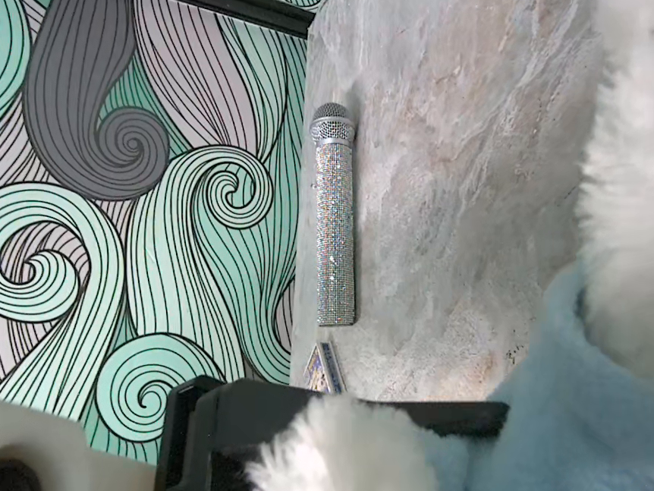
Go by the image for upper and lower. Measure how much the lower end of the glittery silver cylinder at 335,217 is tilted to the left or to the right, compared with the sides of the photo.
1° to the right
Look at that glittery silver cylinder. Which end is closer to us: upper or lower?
The lower end
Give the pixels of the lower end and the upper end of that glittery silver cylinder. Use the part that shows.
337,325 and 332,103
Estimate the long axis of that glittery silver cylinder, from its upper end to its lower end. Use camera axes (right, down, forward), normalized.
(0.02, 0.98, -0.18)
